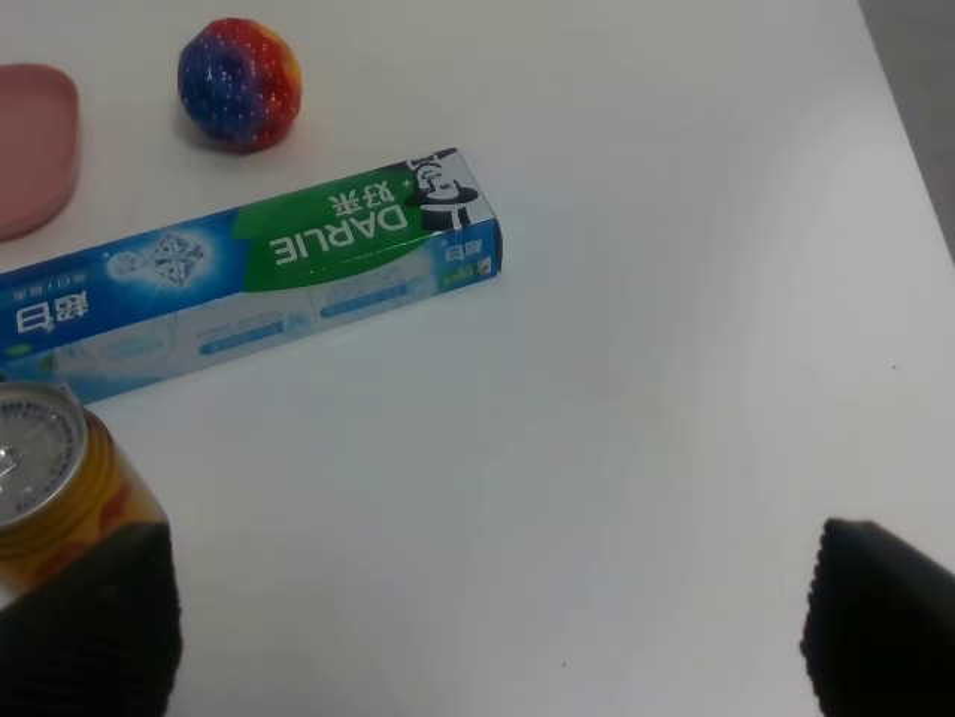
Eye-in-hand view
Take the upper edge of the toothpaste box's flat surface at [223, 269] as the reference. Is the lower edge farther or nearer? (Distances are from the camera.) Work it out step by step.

Normal (right, down, forward): x=-0.01, y=-0.57, z=-0.82
Result: Nearer.

